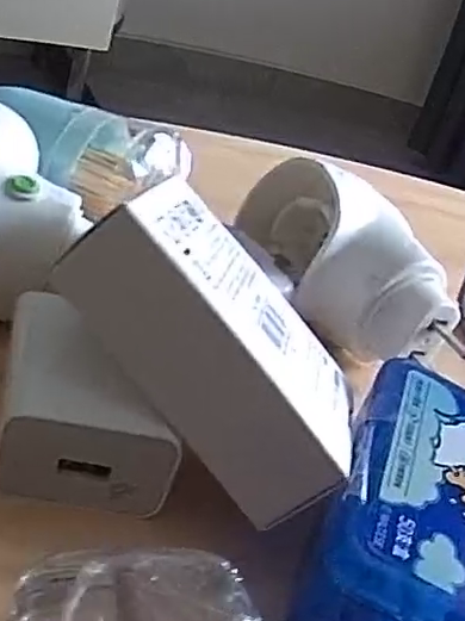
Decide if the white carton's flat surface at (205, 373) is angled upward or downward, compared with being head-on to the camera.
Downward.
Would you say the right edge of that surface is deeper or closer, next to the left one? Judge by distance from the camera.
Closer.
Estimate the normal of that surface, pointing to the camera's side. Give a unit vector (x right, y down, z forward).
(-0.14, 0.27, -0.95)
